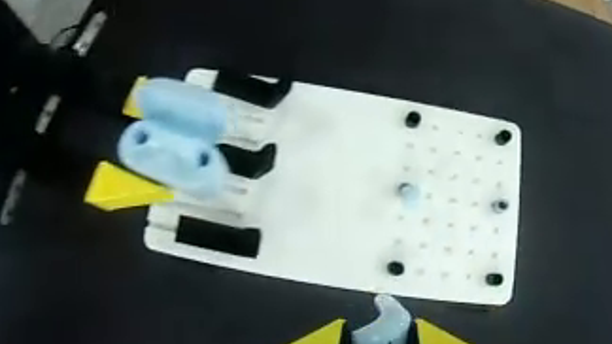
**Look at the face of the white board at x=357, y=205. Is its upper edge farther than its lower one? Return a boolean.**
true

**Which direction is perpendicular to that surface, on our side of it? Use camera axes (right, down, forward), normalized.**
[-0.04, -0.27, -0.96]

